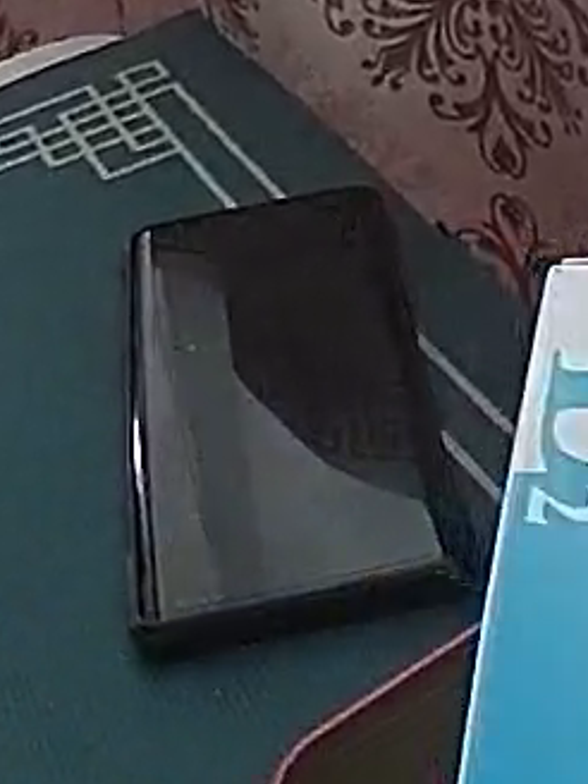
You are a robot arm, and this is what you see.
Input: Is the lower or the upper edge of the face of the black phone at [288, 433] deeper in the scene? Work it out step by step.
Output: Normal (right, down, forward): x=-0.15, y=-0.77, z=-0.62
Result: The upper edge.
